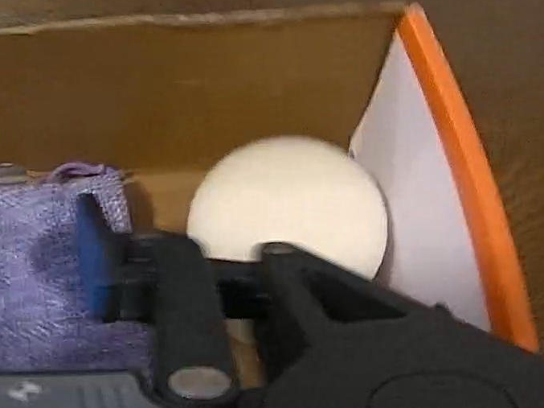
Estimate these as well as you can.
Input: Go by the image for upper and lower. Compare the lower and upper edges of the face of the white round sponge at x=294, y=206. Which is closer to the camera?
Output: the lower edge
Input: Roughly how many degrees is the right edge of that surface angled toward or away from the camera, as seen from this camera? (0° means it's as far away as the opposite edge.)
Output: 7 deg away from the camera
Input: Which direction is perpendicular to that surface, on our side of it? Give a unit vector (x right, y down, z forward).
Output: x=0.08, y=-0.46, z=-0.88
